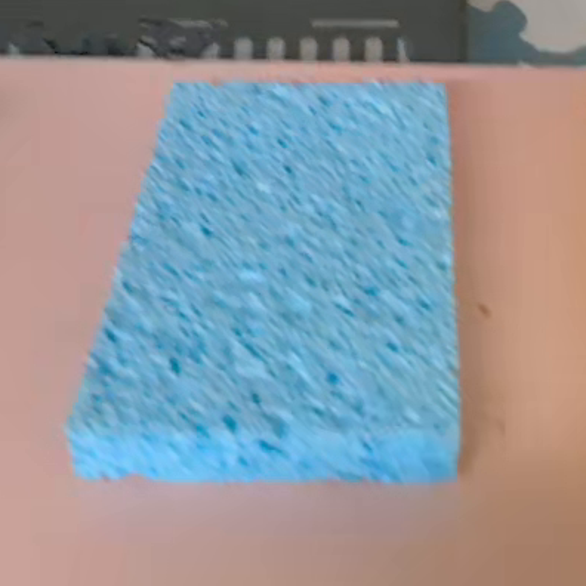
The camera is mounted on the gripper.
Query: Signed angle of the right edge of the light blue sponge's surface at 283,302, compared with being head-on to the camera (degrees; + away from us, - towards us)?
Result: -8
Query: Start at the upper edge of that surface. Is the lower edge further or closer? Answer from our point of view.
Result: closer
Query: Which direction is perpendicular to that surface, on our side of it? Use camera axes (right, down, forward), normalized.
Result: [-0.09, -0.75, -0.66]
